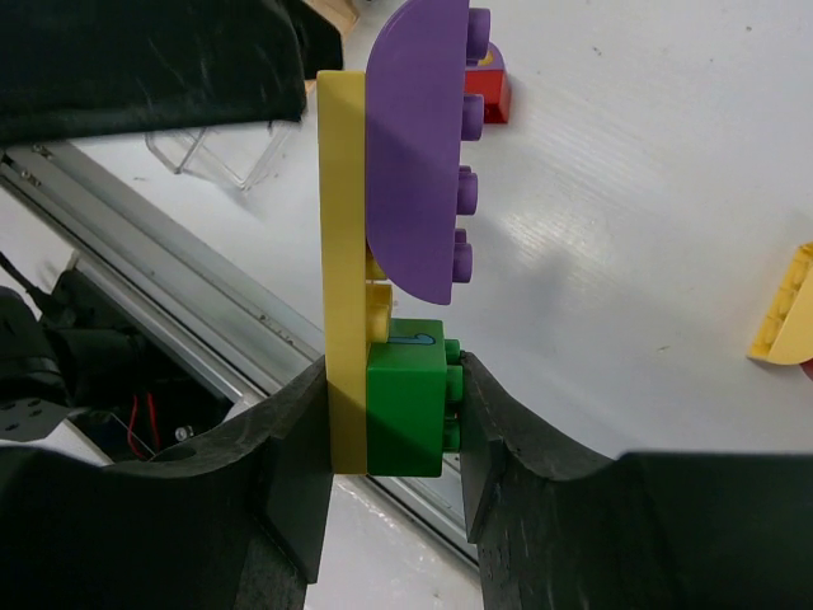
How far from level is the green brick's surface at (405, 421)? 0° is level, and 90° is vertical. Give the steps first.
Normal (right, down, forward): x=-0.07, y=0.34, z=-0.94
Up: x=-0.36, y=-0.04, z=-0.93
Result: 28°
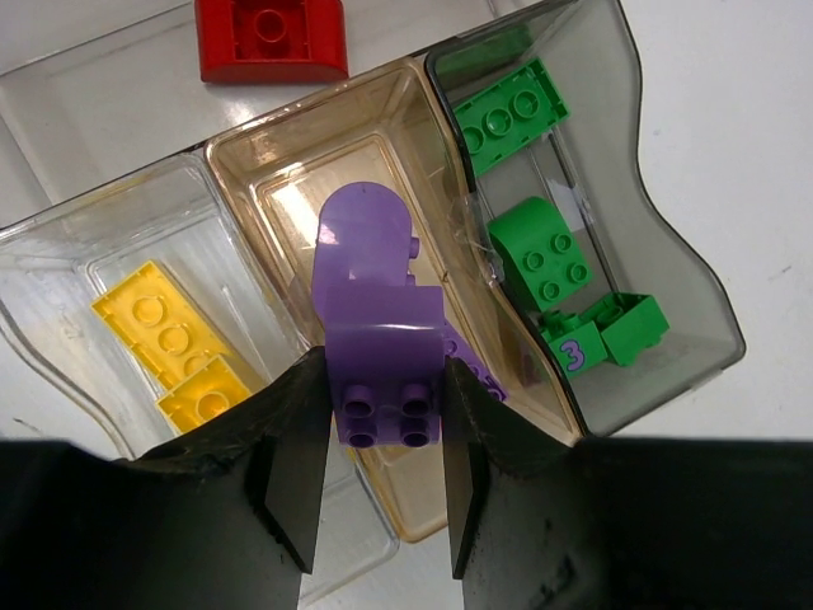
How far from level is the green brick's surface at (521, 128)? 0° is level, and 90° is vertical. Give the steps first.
Normal (right, down, forward): x=0.17, y=0.12, z=-0.98
Up: x=0.18, y=0.07, z=-0.98
Result: 3°
